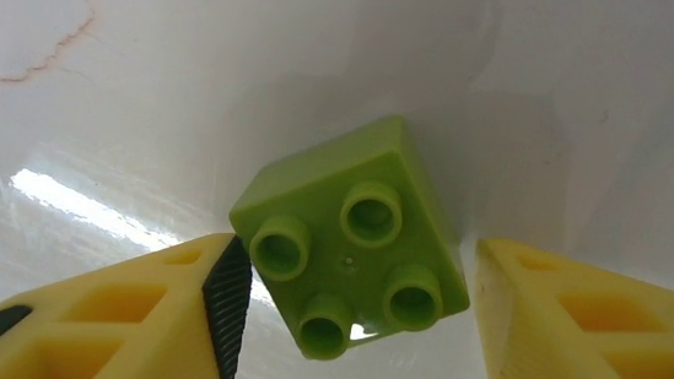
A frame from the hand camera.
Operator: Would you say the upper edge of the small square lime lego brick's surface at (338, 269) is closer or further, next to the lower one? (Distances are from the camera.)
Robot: closer
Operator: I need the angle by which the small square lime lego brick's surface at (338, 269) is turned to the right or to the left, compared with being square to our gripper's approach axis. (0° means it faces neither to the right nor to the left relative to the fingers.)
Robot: to the left by 3°
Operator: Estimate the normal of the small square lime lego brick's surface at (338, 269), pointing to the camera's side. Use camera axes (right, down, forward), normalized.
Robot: [-0.09, 0.38, -0.92]
